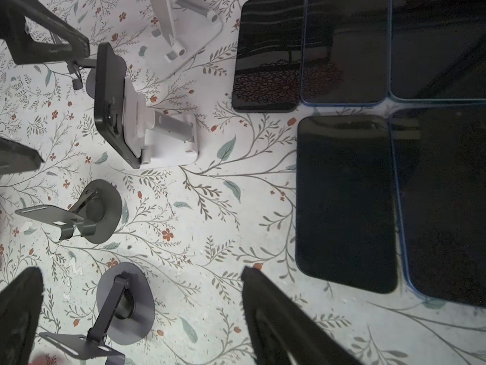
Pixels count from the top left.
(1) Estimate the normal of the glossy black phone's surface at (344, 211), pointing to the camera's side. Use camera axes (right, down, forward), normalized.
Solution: (-0.11, -0.13, -0.99)
